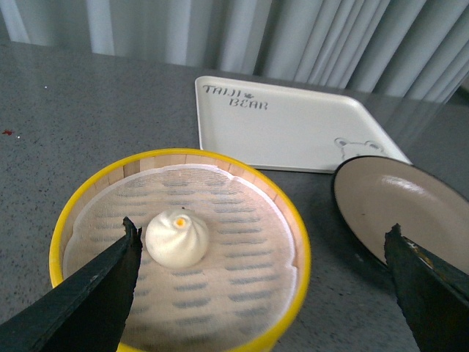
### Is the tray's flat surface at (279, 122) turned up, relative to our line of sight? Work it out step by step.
Normal (right, down, forward): (0.21, -0.74, -0.63)
Result: Yes.

